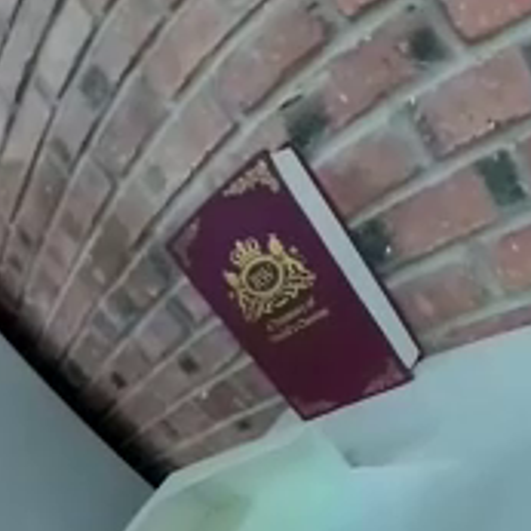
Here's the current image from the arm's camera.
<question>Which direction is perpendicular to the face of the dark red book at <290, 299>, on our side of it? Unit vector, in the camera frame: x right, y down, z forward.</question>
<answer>[-0.56, 0.39, -0.73]</answer>
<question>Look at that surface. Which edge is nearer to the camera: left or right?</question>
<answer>right</answer>
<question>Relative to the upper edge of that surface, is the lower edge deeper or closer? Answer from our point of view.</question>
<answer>deeper</answer>
